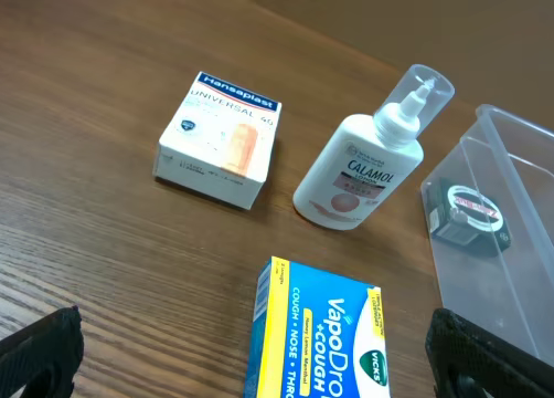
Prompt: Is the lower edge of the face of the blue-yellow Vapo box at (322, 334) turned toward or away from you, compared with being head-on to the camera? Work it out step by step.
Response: Normal (right, down, forward): x=0.33, y=-0.64, z=-0.69
Result: Toward me.

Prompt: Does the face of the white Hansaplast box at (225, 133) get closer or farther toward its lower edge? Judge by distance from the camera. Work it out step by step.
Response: Normal (right, down, forward): x=0.35, y=-0.60, z=-0.72
Result: Closer.

